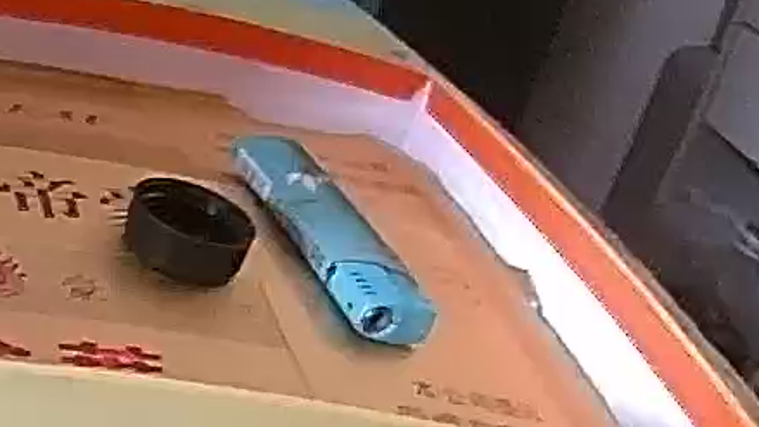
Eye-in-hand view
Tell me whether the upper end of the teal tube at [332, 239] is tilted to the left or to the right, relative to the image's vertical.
Left.
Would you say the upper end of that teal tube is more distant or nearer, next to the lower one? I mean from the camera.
More distant.
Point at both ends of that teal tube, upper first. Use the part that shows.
[248, 130] and [411, 351]
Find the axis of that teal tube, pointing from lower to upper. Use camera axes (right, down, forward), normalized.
[-0.45, -0.57, 0.68]
